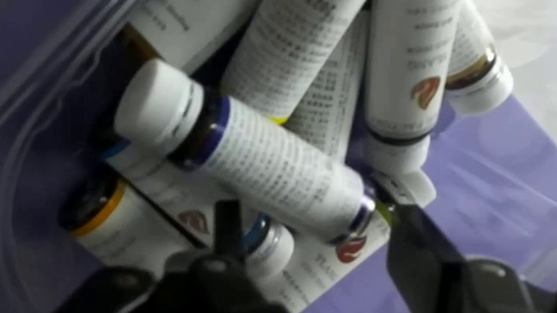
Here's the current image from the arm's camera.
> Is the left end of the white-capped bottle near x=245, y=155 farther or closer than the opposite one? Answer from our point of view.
Closer.
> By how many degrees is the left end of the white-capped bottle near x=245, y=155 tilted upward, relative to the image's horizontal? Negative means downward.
30
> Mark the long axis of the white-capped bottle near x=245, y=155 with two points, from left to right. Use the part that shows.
x=127, y=87 and x=366, y=225
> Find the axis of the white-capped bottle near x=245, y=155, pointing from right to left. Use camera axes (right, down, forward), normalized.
[-0.75, -0.45, -0.49]
